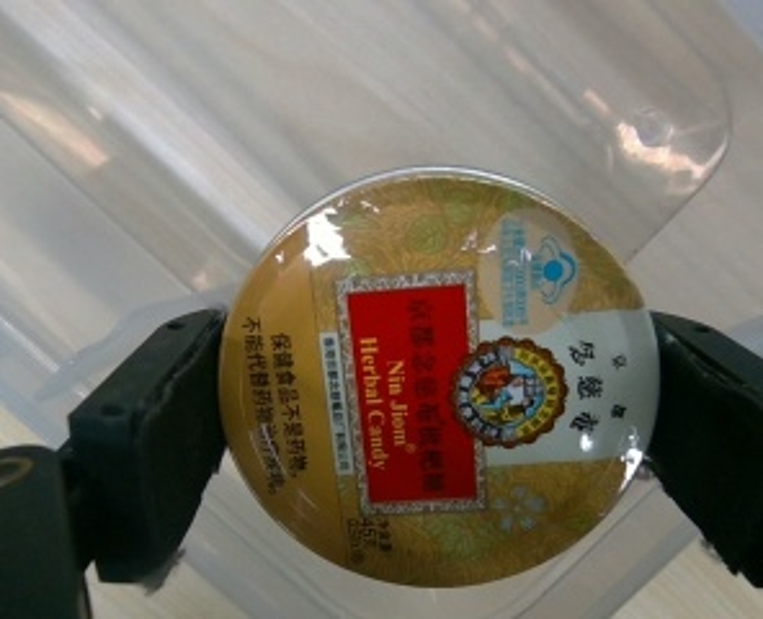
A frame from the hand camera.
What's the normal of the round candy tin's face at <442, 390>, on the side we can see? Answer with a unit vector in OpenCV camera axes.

[-0.05, 0.12, -0.99]

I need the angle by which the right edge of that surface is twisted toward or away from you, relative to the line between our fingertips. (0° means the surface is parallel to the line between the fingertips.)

3 degrees toward me

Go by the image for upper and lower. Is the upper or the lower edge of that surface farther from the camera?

the lower edge

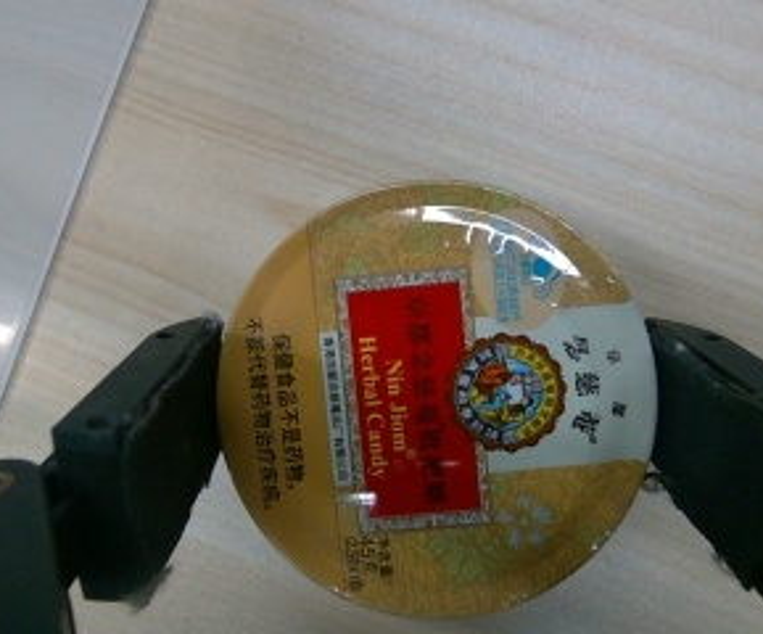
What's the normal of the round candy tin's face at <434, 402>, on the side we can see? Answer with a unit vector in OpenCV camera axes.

[-0.04, 0.02, -1.00]

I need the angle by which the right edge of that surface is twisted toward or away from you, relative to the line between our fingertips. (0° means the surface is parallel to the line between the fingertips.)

3 degrees toward me

